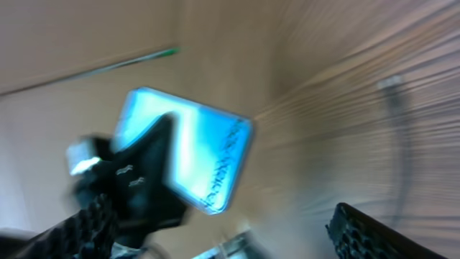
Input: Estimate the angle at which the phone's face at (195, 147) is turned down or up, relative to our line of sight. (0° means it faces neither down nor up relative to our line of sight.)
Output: Up by 3 degrees.
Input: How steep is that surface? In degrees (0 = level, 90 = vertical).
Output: 50 degrees.
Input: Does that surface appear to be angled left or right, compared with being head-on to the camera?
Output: Left.
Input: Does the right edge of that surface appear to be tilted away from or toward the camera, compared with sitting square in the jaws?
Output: Toward.
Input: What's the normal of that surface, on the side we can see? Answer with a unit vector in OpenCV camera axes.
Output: x=-0.50, y=-0.10, z=-0.86
